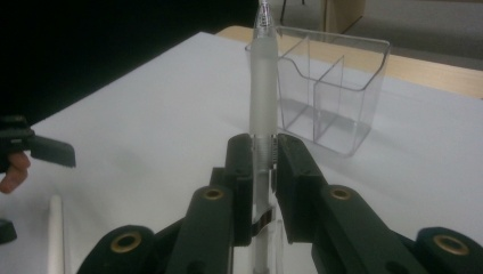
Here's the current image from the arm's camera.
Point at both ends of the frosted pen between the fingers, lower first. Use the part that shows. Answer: (259, 273) and (266, 2)
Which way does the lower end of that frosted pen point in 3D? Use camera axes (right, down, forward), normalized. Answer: (-0.03, 1.00, 0.00)
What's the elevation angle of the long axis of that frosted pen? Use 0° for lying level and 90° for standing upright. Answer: 44 degrees
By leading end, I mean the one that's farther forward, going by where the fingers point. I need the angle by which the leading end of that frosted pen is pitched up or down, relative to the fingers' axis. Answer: 73 degrees up
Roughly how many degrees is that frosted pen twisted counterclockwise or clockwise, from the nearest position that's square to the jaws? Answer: 1 degree clockwise
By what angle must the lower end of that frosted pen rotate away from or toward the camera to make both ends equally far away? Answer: 0 degrees
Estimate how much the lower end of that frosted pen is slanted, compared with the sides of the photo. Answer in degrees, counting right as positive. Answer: -2
